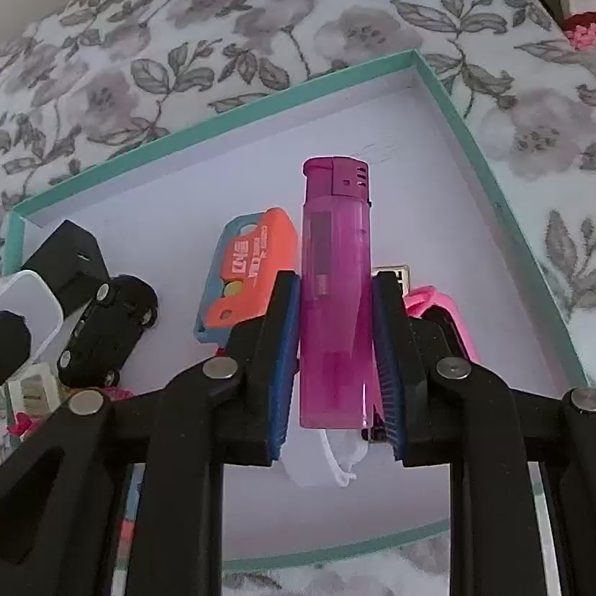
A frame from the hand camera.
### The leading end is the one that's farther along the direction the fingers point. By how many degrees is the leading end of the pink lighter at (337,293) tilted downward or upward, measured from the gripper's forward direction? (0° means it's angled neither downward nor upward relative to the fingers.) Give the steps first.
Ends: upper (340,157); lower (332,428)
Axis, lower to upper (right, down, forward): [0.05, -0.99, 0.15]
Fingers: [0.07, -0.52, 0.85]
Result: Up by 49°.

